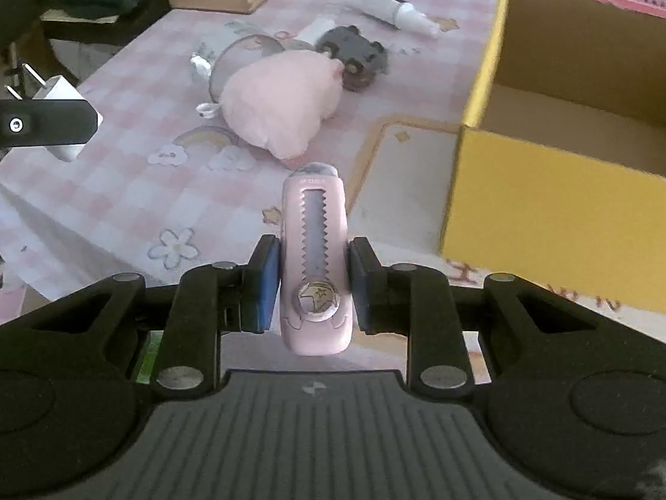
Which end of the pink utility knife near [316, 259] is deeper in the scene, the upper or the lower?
Upper.
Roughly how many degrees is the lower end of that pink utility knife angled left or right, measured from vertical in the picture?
1 degree right.
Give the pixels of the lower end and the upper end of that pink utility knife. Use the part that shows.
[318, 356] and [314, 163]
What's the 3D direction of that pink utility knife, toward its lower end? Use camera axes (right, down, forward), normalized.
[0.04, 0.88, -0.48]
